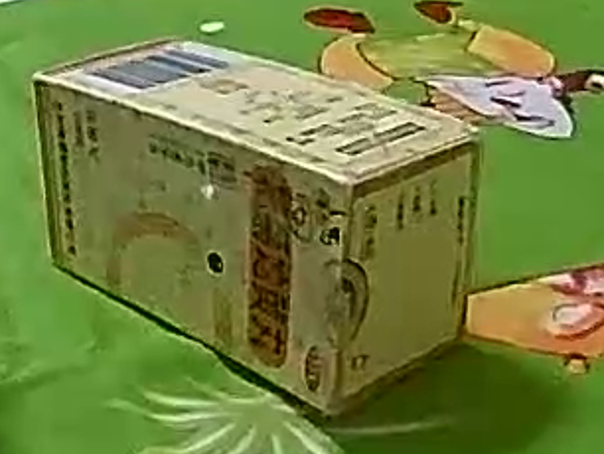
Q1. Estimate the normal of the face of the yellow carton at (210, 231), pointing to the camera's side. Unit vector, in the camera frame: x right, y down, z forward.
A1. x=-0.66, y=0.25, z=-0.71

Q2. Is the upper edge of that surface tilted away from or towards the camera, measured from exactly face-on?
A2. towards the camera

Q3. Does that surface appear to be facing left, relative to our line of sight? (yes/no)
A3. yes

